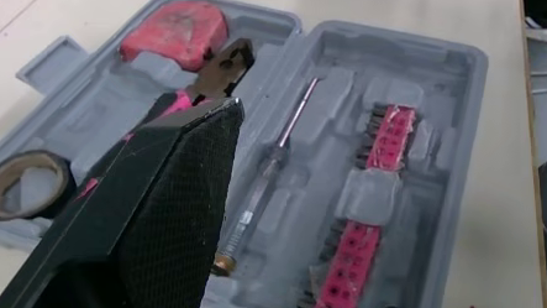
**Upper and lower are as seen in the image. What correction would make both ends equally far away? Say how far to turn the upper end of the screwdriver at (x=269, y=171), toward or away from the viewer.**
Turn it toward the viewer by 28°

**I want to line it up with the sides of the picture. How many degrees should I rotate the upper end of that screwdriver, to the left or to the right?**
Turn it left by 25°

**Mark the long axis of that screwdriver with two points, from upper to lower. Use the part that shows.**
(x=314, y=76) and (x=220, y=276)

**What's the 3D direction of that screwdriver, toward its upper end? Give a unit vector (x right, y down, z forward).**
[0.37, -0.80, 0.48]

